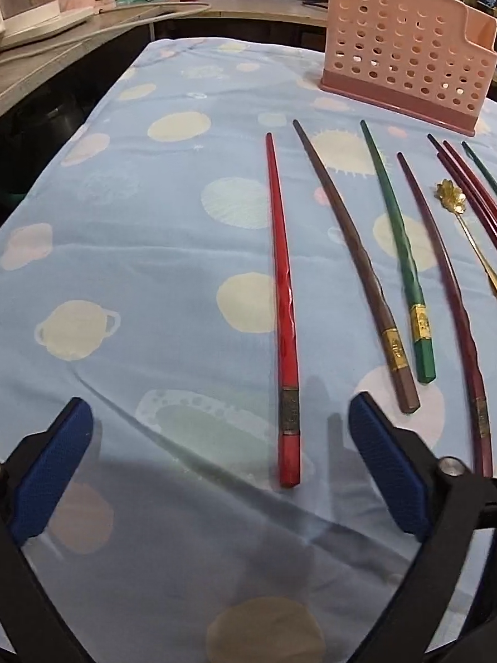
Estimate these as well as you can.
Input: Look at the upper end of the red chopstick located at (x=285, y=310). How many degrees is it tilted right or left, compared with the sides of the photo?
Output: 4° left.
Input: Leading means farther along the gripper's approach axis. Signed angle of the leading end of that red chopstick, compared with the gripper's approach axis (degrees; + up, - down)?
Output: 41
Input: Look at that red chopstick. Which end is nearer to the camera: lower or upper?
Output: The lower end.
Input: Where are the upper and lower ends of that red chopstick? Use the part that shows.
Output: (x=268, y=133) and (x=290, y=487)
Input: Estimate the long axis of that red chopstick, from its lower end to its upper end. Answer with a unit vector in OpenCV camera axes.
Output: (0.01, -0.88, 0.47)
